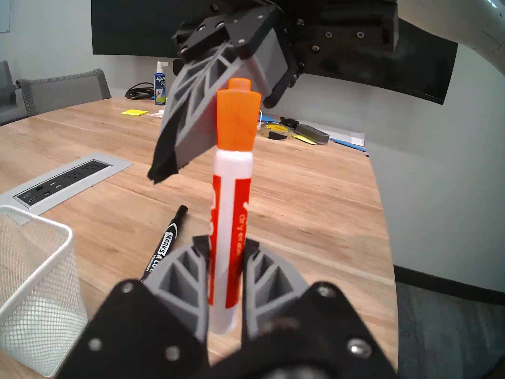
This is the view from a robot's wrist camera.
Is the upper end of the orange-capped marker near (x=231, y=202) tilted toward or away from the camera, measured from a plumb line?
away
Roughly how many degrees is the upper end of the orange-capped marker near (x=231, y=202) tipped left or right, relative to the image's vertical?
right by 5 degrees
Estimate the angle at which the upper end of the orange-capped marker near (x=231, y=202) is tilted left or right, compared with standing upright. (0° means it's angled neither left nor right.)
left by 3 degrees
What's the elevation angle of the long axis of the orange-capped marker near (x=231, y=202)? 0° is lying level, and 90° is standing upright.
75 degrees
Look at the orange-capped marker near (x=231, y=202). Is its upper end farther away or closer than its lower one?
closer
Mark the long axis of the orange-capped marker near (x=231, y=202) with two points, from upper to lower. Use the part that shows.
(x=242, y=78) and (x=219, y=333)
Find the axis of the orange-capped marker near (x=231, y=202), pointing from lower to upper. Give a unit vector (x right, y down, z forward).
(0.11, -0.96, -0.26)
